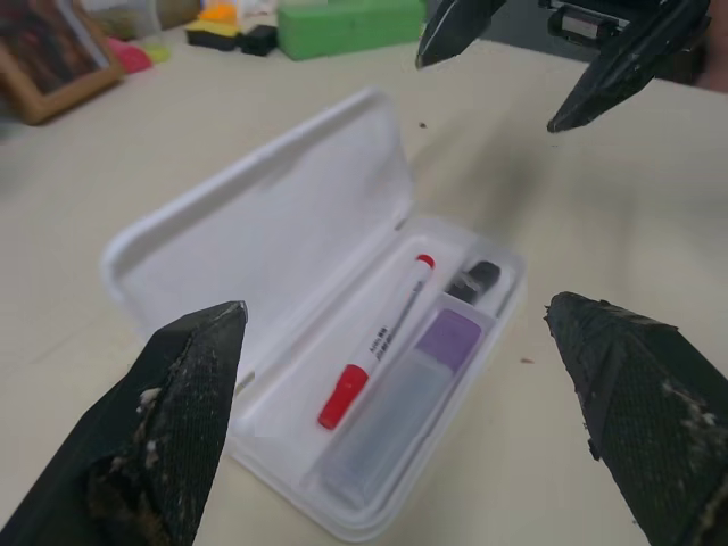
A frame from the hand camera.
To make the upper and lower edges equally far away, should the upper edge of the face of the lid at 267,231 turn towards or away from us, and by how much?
Turn it 7° away from us.
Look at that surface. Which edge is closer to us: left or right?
Left.
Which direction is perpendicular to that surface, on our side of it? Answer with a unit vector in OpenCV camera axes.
x=0.77, y=0.16, z=-0.62
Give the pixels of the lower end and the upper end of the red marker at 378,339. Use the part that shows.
325,426 and 429,256
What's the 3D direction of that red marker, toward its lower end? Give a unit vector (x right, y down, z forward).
x=-0.44, y=0.58, z=-0.69
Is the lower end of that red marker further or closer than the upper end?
Closer.
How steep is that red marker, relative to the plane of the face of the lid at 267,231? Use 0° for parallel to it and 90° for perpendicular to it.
10°.
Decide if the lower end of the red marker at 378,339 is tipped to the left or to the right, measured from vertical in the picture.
Left.
